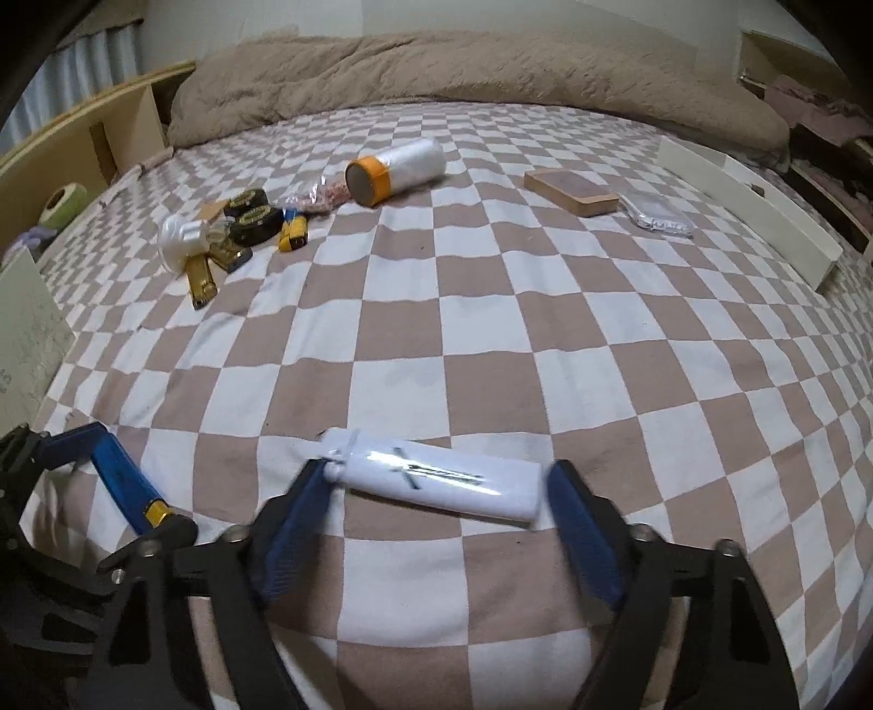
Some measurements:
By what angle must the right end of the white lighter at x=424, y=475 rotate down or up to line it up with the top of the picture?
turn it 13 deg up
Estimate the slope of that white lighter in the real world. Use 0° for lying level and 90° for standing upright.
1 deg
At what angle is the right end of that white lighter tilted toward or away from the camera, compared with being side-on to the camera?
9 deg toward the camera
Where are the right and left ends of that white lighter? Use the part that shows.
x=543, y=497 and x=307, y=444
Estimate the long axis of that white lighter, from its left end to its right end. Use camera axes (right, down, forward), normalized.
[0.97, 0.16, -0.17]
